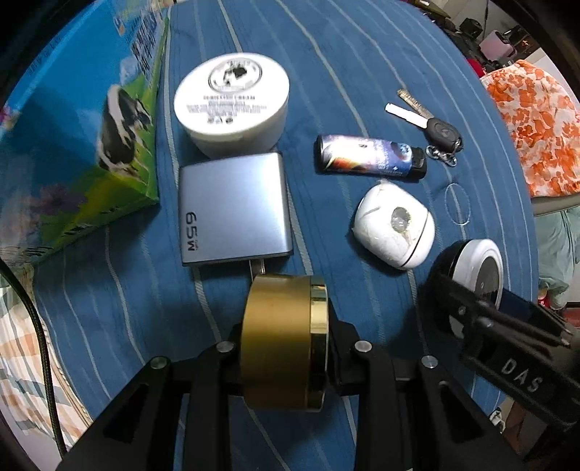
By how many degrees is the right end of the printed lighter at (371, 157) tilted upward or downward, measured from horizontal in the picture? 5 degrees downward
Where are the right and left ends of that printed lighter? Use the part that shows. (427, 165) and (314, 154)
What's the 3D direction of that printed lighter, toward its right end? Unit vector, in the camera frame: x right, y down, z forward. x=1.00, y=-0.03, z=0.05
